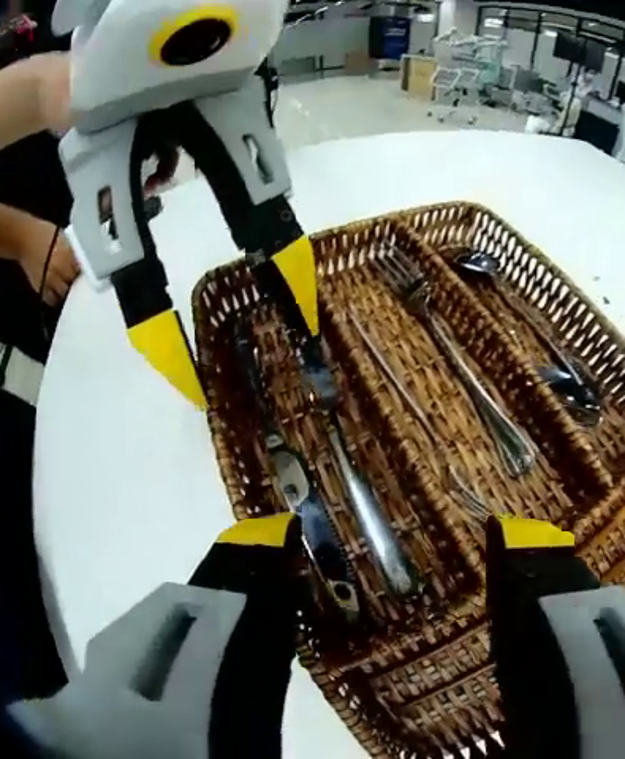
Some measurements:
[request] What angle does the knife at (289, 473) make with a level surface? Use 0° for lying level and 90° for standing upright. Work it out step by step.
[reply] Ends: lower (362, 616); upper (236, 321)
Axis, upper to lower (right, down, forward): (0.36, 0.76, -0.54)
Up: (-0.16, -0.51, -0.84)
Result: 0 degrees.
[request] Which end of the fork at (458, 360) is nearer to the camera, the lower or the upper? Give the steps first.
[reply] Ends: lower (526, 472); upper (386, 252)
Axis, upper to lower (right, down, forward): (0.32, 0.81, -0.49)
Result: Lower.
